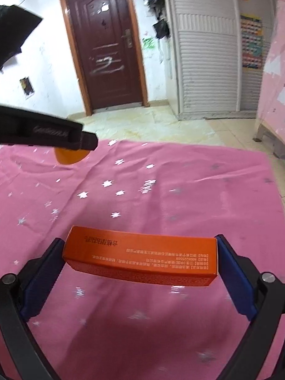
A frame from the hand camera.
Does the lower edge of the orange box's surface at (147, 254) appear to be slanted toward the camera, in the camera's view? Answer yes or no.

yes

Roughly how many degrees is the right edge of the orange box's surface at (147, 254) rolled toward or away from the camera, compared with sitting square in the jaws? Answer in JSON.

{"direction": "toward", "degrees": 6}

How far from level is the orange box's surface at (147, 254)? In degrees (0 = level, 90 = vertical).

5°

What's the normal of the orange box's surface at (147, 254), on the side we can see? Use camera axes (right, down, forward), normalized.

[-0.08, -0.66, -0.75]

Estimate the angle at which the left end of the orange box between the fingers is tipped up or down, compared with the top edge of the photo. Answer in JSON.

{"direction": "up", "degrees": 8}

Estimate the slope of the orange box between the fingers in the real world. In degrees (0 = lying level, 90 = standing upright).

3°

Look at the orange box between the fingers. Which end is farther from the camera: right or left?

the left end

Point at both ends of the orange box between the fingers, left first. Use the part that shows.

(64, 243) and (218, 265)

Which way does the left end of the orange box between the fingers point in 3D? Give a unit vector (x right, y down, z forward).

[-0.98, -0.09, 0.17]

